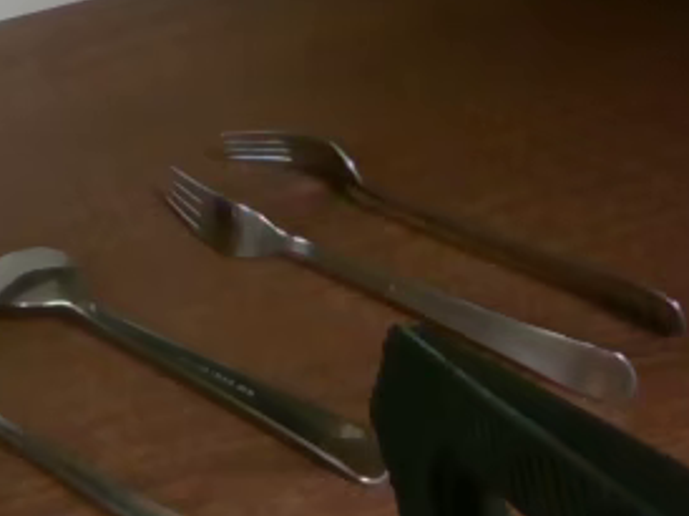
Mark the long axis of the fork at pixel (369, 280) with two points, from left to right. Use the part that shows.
(163, 199) and (636, 386)

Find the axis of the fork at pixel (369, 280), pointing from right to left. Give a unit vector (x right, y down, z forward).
[-0.89, -0.33, 0.32]

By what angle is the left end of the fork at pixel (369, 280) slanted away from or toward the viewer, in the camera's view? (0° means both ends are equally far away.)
away from the viewer by 18 degrees

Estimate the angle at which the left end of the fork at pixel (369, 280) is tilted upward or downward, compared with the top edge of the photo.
upward by 22 degrees

